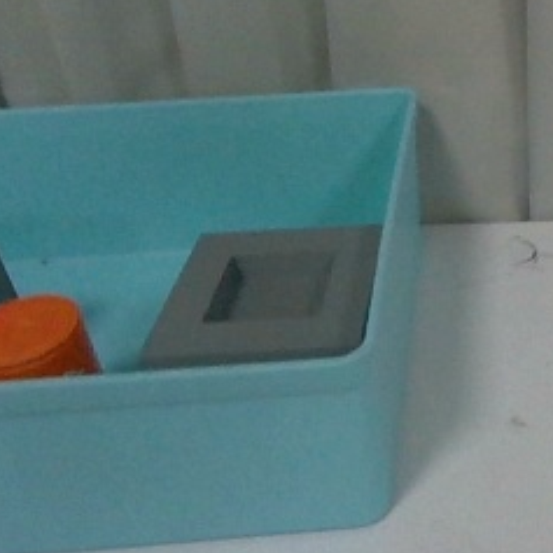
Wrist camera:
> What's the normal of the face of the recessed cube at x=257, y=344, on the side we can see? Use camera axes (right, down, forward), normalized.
[-0.18, -0.81, -0.56]
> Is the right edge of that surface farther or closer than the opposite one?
Closer
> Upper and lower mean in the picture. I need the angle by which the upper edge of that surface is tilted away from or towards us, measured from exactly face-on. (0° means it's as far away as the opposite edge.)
Away by 52°
